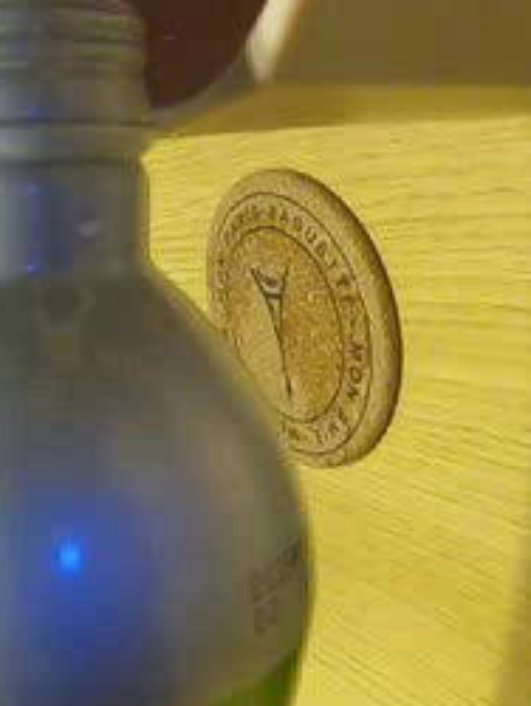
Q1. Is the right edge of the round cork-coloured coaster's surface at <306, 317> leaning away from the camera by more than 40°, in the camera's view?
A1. no

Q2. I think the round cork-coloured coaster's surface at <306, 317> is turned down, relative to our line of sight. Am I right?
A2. yes

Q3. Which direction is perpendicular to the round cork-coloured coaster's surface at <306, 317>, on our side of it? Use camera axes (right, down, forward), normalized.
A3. (-0.82, 0.20, -0.54)

